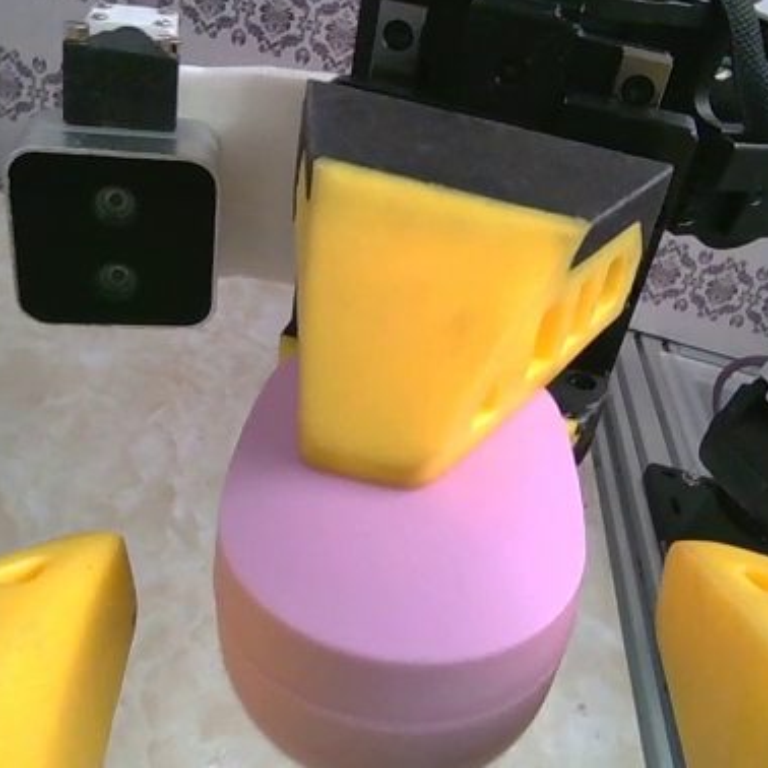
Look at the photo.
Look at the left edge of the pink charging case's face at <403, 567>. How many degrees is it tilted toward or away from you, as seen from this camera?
6 deg toward
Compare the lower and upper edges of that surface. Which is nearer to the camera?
lower
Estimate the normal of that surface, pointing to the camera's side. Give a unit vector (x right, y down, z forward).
[0.07, -0.73, -0.68]
